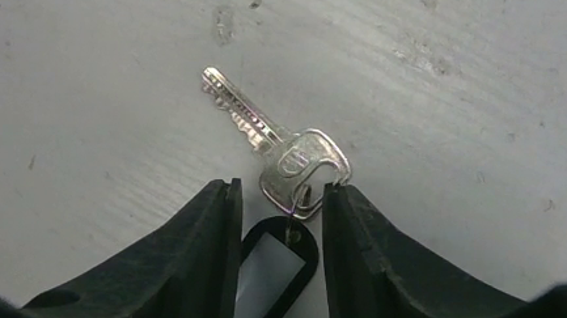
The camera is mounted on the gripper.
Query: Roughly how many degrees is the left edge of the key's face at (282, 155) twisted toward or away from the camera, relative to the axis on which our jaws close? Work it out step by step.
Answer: Normal (right, down, forward): [-0.15, -0.01, -0.99]
Line between the fingertips: [1.00, 0.00, -0.01]
Result: away from the camera by 8 degrees
